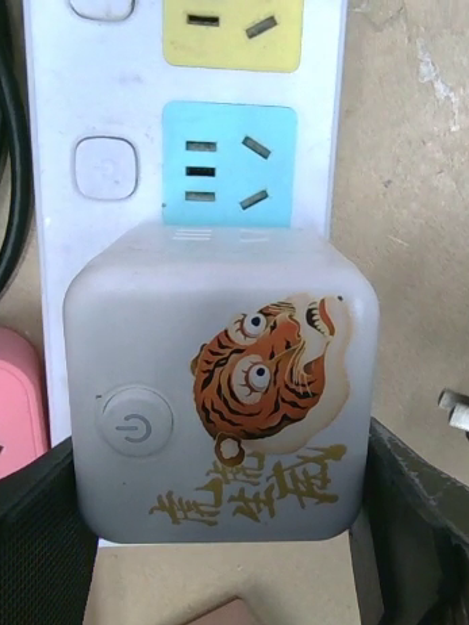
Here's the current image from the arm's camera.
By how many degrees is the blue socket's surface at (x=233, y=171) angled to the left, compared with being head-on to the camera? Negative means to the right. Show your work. Normal (right, down, forward): (0.07, 0.28, -0.96)
Result: -4
